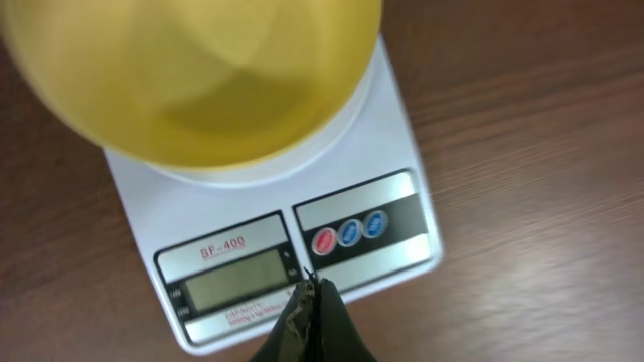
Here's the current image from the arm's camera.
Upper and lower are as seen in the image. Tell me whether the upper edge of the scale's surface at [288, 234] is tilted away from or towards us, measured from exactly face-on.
towards us
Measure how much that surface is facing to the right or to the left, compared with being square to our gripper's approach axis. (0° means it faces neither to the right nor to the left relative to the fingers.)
to the right by 9°
